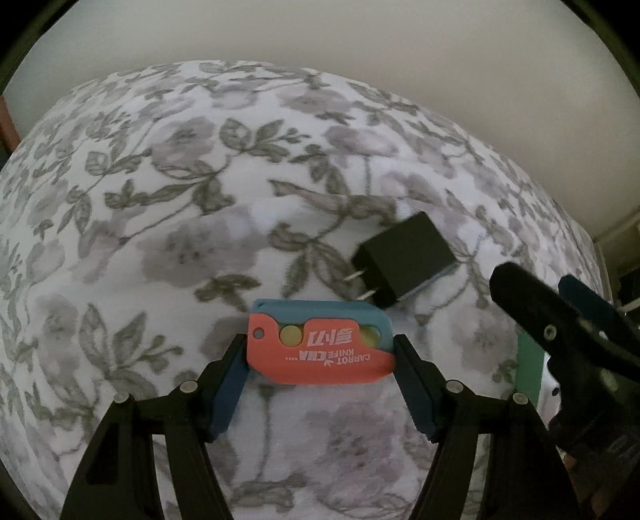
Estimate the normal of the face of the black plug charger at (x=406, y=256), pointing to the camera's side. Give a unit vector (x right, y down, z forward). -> (0.11, -0.36, -0.93)
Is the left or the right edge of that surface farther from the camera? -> right
